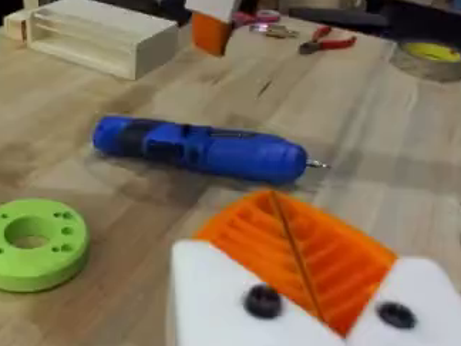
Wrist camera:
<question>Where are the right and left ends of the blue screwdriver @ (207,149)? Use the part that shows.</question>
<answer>(327,169) and (93,131)</answer>
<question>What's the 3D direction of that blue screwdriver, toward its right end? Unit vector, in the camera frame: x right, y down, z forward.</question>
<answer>x=0.98, y=0.17, z=-0.04</answer>
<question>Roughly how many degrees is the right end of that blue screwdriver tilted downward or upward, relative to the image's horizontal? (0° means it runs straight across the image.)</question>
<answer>Down by 9 degrees</answer>
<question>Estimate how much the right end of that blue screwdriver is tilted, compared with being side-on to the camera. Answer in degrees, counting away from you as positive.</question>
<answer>-5</answer>
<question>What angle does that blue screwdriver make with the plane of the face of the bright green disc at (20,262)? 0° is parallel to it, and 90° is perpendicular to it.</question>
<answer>2 degrees</answer>
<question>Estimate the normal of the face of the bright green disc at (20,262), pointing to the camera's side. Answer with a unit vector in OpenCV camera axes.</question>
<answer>x=0.16, y=-0.82, z=-0.55</answer>
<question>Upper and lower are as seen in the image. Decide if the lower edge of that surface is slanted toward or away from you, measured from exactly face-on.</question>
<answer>Toward</answer>
